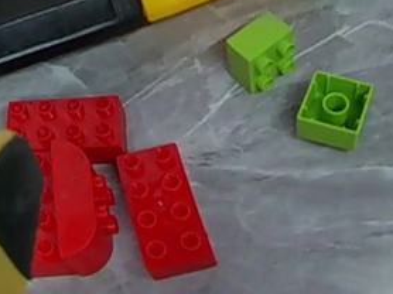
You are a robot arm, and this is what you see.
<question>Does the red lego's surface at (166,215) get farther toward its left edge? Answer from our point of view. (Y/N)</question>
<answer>Y</answer>
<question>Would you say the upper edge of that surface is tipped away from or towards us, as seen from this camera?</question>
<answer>Away.</answer>
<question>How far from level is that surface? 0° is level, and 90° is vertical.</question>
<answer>1 deg.</answer>
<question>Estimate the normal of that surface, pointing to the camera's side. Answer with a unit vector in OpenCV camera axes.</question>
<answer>x=-0.13, y=-0.47, z=-0.87</answer>
